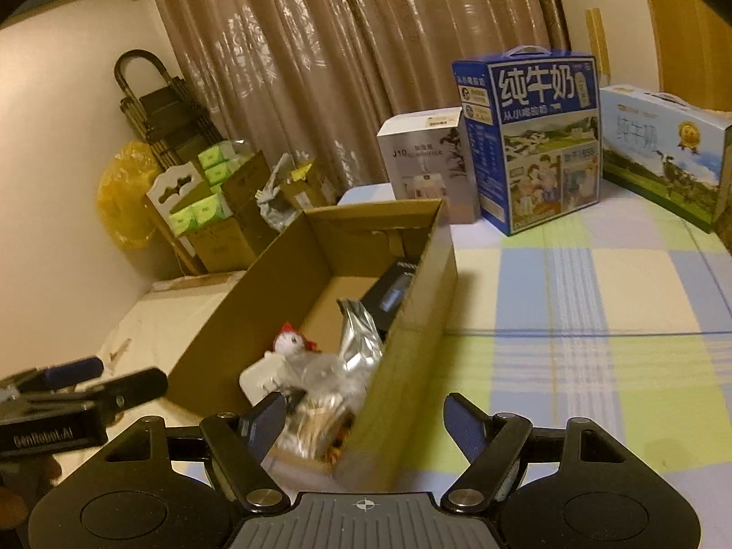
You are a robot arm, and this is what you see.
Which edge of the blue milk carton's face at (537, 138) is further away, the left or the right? Right.
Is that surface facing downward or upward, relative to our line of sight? Down.
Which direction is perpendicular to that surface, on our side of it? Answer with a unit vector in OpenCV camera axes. (0.24, 0.52, -0.82)
